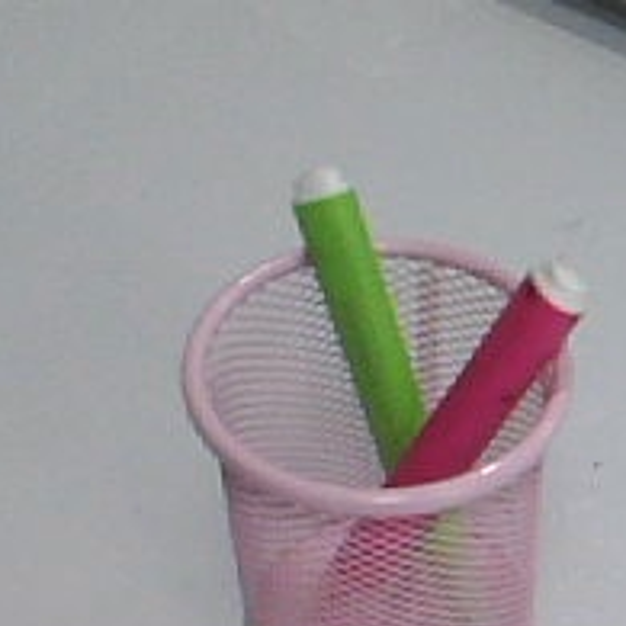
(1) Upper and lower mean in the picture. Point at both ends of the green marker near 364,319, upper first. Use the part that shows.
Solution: 313,170 and 413,460
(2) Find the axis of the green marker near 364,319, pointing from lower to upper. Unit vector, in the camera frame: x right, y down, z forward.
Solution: (-0.32, -0.91, -0.26)
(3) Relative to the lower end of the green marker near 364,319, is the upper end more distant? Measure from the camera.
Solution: nope
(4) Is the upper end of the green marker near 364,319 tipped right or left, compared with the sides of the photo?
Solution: left
